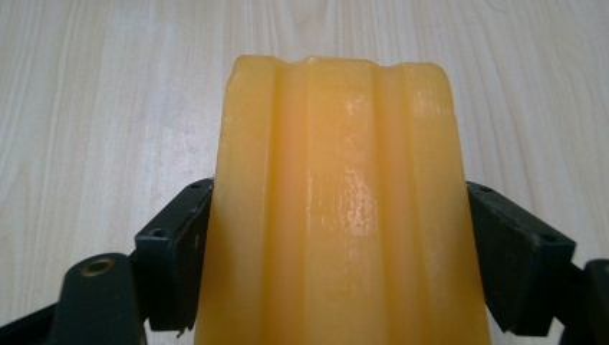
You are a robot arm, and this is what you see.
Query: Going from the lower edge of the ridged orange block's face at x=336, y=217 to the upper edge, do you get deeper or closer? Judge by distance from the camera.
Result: deeper
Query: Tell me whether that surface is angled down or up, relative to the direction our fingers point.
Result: up
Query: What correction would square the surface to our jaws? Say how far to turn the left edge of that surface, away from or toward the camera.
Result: turn it 1 deg toward the camera
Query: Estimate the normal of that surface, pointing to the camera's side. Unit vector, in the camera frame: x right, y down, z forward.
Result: x=-0.01, y=-0.29, z=-0.96
